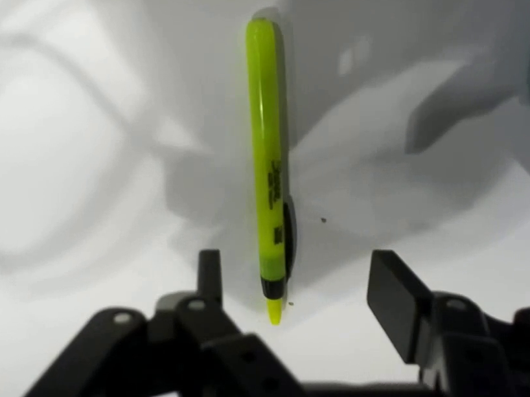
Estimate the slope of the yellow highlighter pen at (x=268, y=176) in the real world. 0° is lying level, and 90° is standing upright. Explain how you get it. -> Ends: lower (x=275, y=324); upper (x=260, y=17)
Axis, upper to lower (right, down, forward): x=0.05, y=0.89, z=0.46
Up: x=0.14, y=0.48, z=-0.86
Result: 2°.
